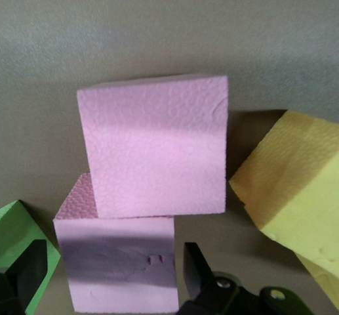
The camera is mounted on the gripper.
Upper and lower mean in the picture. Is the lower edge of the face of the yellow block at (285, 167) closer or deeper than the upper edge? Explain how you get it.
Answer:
Normal (right, down, forward): [-0.82, -0.52, -0.22]
Result: closer
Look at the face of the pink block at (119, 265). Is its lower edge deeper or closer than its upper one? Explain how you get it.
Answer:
Normal (right, down, forward): [0.06, 0.32, -0.95]
Result: deeper
